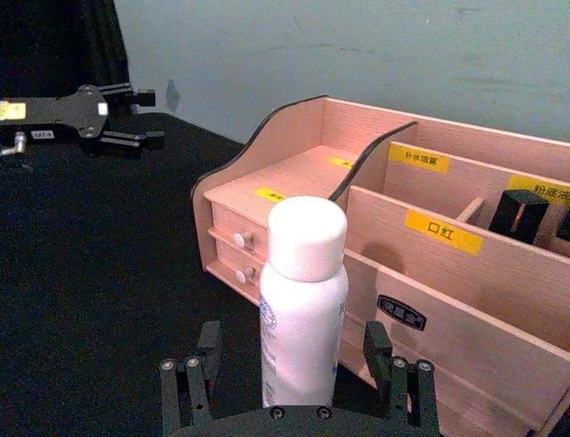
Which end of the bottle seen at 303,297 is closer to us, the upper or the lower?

upper

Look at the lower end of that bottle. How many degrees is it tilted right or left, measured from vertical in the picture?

3 deg left

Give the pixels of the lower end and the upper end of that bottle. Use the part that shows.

297,410 and 308,196

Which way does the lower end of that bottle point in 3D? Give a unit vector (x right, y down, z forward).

(-0.02, 0.92, 0.40)

